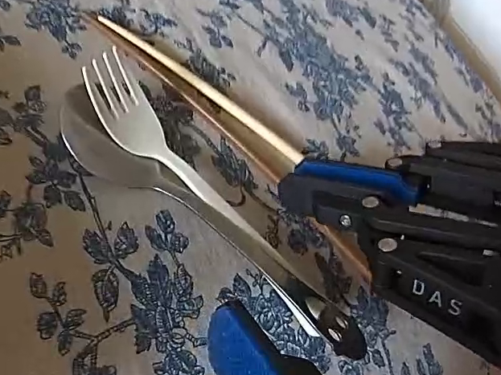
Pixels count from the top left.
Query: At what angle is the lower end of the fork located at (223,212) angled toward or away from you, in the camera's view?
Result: toward by 4 degrees
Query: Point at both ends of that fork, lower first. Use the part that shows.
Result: (355,359) and (78,73)
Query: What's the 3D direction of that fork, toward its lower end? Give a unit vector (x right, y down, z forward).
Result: (0.72, 0.69, -0.06)
